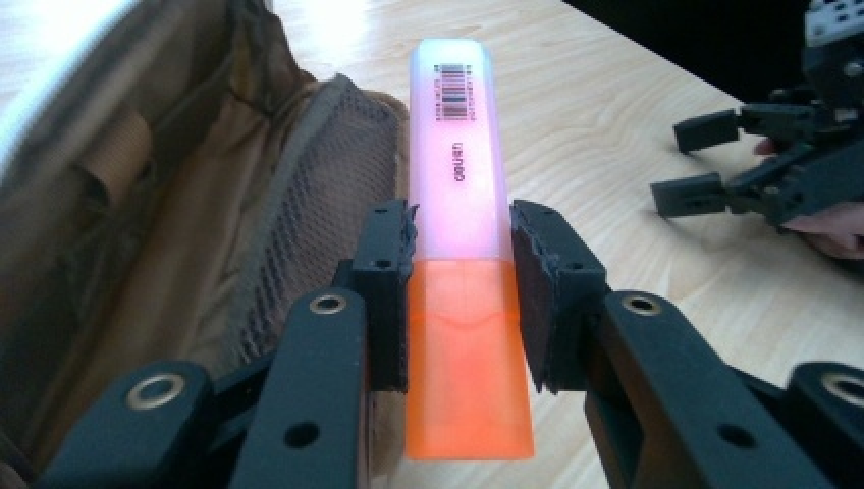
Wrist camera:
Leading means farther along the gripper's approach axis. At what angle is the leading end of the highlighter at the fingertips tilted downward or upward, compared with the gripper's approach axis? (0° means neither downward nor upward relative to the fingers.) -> Up by 45°.
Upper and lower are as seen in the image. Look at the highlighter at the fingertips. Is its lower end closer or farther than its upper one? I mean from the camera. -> Closer.
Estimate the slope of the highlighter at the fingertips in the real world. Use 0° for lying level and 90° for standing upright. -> 12°.
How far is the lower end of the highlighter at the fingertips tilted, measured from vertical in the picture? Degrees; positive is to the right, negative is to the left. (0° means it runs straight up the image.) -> 3
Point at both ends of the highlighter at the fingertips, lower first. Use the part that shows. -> (x=470, y=460) and (x=450, y=37)
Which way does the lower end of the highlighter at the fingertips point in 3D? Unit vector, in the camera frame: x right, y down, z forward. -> (0.01, 0.89, -0.46)
